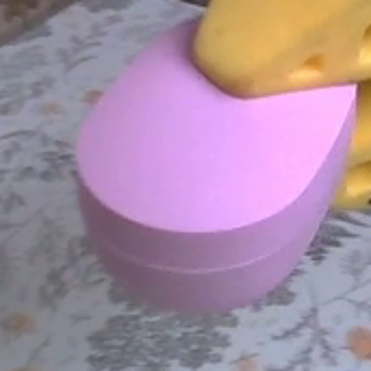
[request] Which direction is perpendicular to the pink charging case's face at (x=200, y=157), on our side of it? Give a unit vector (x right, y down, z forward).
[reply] x=0.08, y=-0.66, z=-0.75
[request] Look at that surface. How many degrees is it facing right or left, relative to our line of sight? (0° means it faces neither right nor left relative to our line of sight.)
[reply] Right by 7 degrees.
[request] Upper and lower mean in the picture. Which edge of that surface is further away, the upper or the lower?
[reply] The upper edge.
